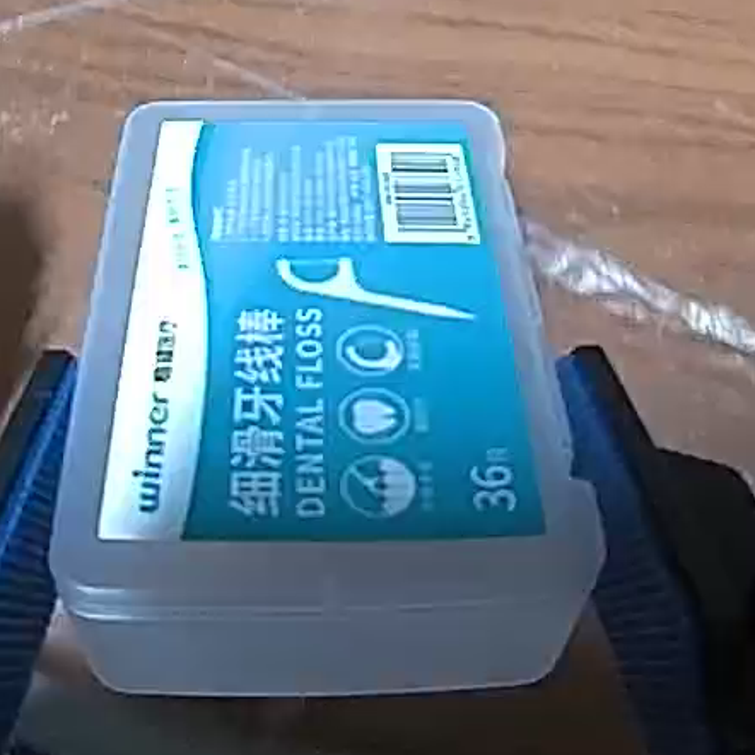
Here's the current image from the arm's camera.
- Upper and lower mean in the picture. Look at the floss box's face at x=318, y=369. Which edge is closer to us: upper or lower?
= lower
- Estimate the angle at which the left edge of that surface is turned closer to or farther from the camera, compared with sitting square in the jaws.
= 0°
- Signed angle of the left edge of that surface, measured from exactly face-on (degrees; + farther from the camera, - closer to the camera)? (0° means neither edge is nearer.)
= 0
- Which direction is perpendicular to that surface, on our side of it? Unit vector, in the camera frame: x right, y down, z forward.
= x=0.04, y=-0.65, z=-0.76
